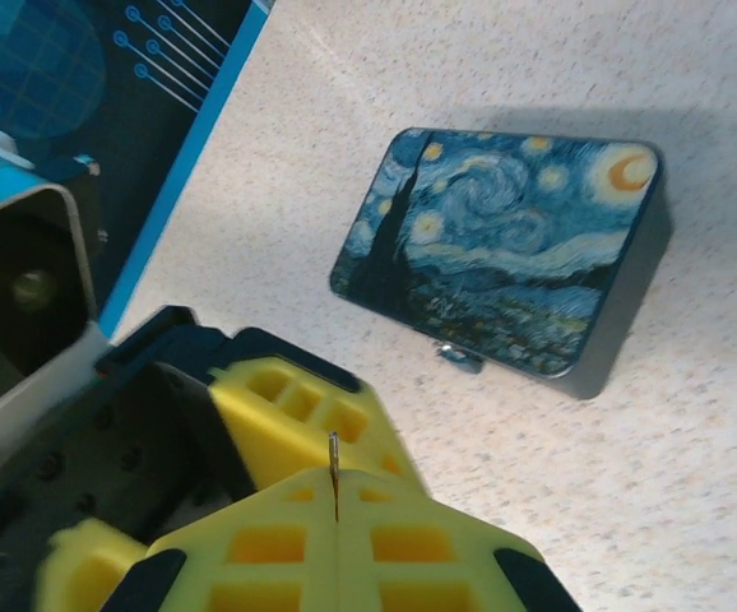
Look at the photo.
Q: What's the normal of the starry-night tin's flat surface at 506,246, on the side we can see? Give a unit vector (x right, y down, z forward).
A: [-0.56, -0.30, -0.77]
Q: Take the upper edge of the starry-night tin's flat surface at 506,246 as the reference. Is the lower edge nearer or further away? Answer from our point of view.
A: nearer
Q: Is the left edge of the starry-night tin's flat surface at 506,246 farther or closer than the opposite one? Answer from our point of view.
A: farther
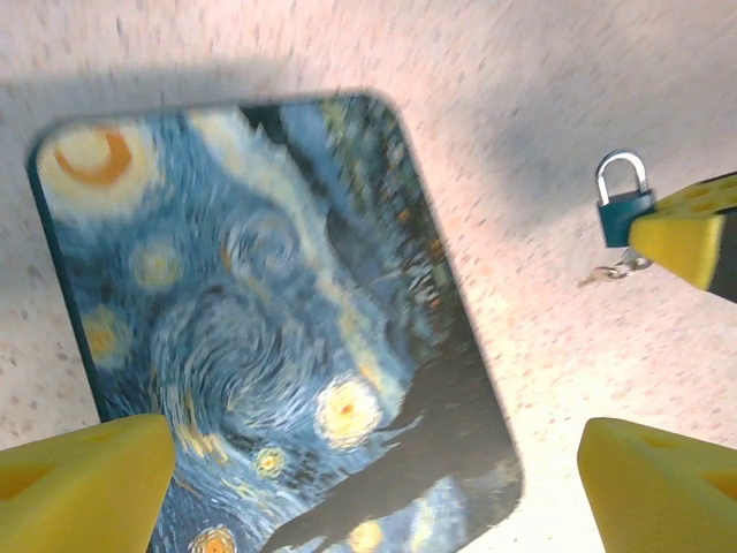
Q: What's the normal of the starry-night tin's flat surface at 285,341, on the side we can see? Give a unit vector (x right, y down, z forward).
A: [0.39, -0.18, -0.90]
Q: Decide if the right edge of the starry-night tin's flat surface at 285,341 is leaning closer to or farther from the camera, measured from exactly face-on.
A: farther
